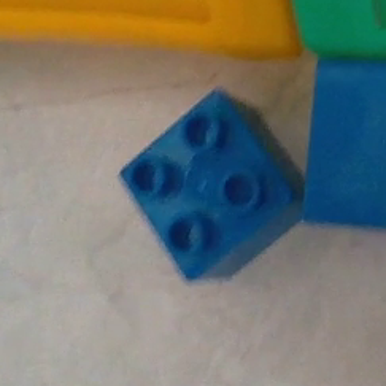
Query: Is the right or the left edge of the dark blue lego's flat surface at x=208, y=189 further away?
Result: left
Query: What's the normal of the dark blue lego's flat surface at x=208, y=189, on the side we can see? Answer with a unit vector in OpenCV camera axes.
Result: [-0.50, -0.06, -0.86]
